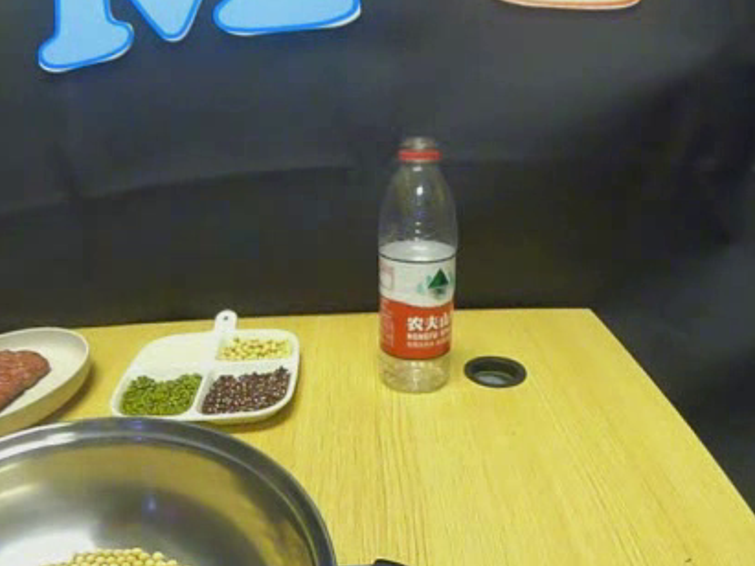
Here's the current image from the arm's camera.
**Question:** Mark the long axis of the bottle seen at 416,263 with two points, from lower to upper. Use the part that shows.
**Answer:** 410,391 and 417,136

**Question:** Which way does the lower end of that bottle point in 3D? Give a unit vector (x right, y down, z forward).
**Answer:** (-0.01, 0.99, 0.16)

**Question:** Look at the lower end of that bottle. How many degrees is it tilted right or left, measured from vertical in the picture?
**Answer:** 1° left

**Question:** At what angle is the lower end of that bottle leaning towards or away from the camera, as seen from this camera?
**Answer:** 8° away

